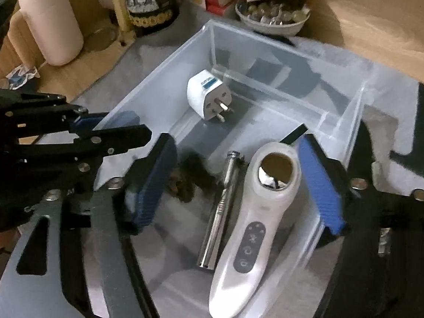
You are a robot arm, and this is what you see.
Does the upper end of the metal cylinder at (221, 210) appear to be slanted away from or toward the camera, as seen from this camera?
away
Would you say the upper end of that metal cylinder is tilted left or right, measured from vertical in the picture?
right
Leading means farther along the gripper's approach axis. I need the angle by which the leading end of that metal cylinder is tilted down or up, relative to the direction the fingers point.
33 degrees up
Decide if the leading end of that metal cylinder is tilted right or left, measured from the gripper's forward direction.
right
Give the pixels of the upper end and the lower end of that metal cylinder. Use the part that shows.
(237, 151) and (203, 268)
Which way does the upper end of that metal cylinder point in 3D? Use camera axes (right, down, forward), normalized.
(0.29, -0.89, 0.35)
